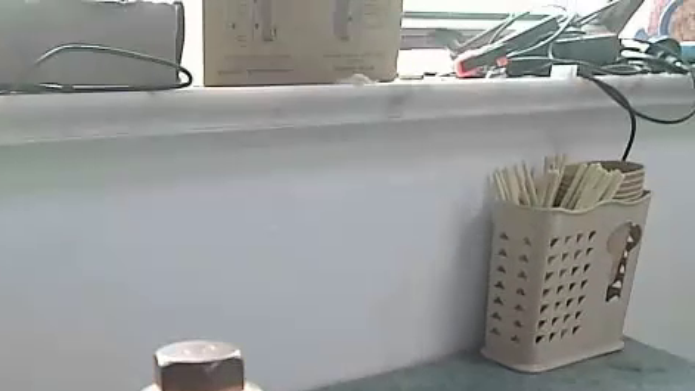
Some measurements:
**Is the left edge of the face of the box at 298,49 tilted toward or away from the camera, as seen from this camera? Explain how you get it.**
Normal (right, down, forward): x=0.57, y=0.14, z=-0.81
Result: Toward.

